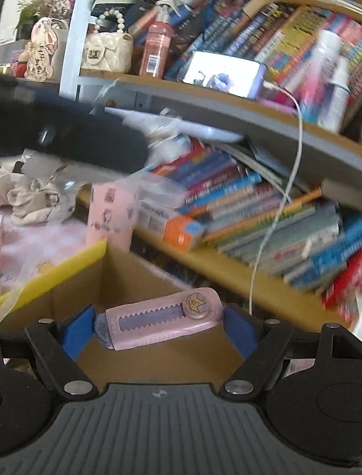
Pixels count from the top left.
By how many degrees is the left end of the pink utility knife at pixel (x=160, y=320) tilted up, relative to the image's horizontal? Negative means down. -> -14
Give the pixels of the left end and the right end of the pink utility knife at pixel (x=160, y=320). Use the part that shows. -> (x=96, y=334) and (x=222, y=303)
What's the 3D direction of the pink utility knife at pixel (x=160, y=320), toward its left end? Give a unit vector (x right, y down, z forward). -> x=-0.95, y=0.19, z=-0.24
